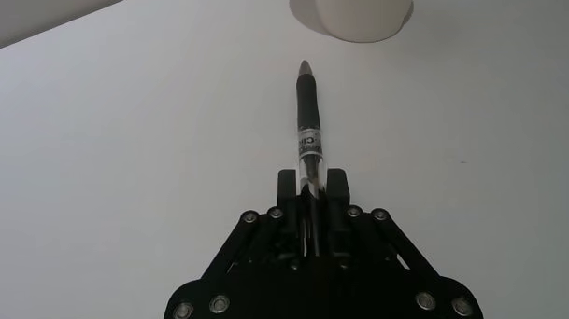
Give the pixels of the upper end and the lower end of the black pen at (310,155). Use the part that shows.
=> (305,60) and (315,255)
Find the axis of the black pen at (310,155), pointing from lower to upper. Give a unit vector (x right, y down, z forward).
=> [0.01, -0.79, 0.62]
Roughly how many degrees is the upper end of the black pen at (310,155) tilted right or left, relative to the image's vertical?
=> left by 3 degrees
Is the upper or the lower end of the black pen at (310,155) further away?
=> the upper end
